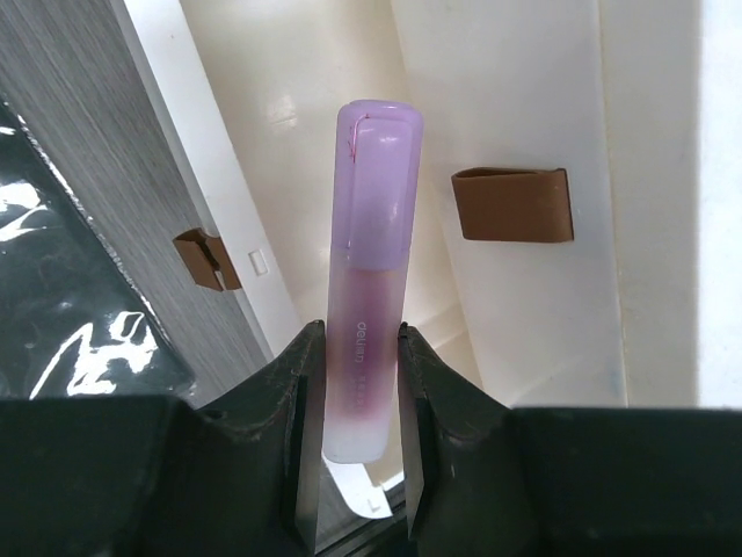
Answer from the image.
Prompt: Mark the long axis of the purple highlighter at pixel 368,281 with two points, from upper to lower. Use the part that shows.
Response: 382,101 and 354,463

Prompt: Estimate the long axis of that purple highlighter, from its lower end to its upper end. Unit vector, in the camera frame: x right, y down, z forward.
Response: [0.08, -0.94, -0.33]

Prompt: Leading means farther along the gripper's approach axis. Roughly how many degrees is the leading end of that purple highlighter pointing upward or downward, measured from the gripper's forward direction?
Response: upward by 59°

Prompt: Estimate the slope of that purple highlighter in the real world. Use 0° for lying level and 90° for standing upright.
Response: 6°

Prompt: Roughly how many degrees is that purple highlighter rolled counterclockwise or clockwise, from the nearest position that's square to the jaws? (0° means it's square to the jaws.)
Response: clockwise by 5°

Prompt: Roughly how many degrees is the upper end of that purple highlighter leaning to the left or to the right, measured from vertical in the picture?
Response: to the right by 4°

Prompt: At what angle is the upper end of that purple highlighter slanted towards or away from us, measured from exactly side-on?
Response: towards us by 23°

